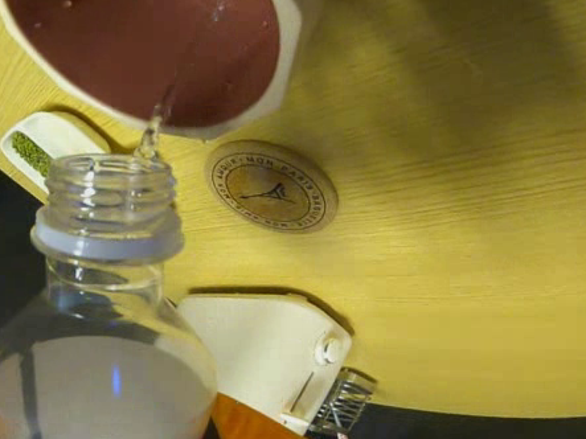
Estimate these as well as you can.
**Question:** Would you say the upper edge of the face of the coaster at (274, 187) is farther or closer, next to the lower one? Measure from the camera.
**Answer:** closer

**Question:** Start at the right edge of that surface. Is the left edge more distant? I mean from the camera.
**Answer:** yep

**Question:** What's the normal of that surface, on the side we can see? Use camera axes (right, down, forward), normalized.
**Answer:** (-0.31, 0.79, -0.53)

